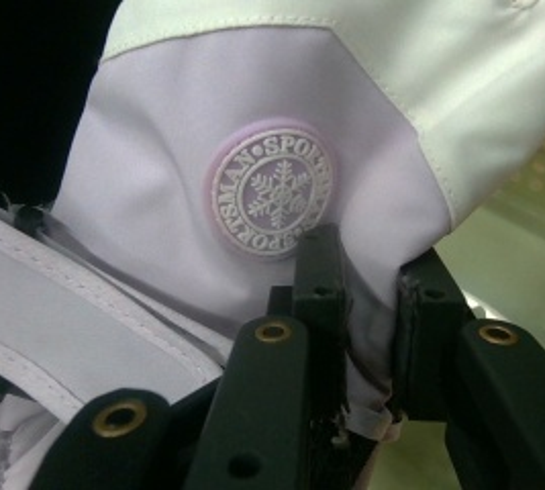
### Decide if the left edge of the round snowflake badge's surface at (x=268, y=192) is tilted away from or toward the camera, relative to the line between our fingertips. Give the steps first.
Normal (right, down, forward): [0.13, 0.37, -0.92]
Line between the fingertips: [1.00, 0.01, -0.09]
Result: toward the camera

